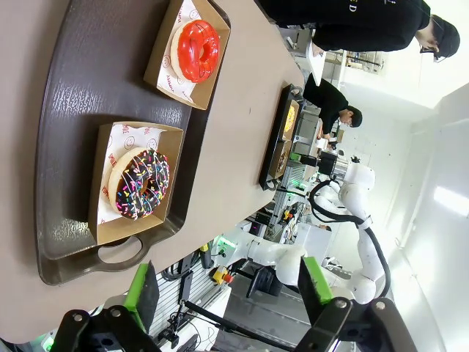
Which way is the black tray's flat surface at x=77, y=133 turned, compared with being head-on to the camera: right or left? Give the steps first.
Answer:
Normal (right, down, forward): (0.87, 0.28, -0.40)
Result: Right.
